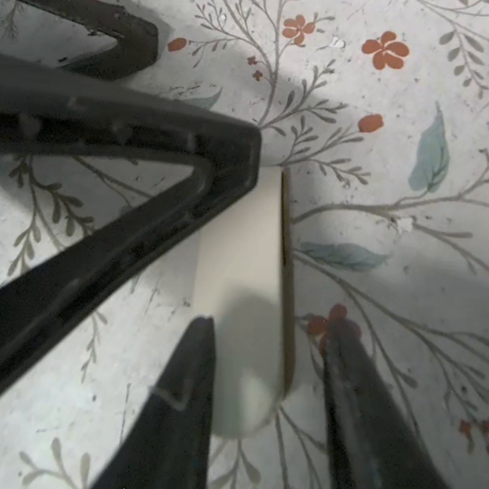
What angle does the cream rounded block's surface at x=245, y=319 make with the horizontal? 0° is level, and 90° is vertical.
11 degrees.
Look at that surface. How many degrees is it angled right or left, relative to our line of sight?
Left by 3 degrees.
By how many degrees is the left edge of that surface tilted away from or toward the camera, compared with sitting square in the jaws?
Away by 1 degree.
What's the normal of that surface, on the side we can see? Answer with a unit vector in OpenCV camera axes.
(-0.06, -0.26, -0.96)
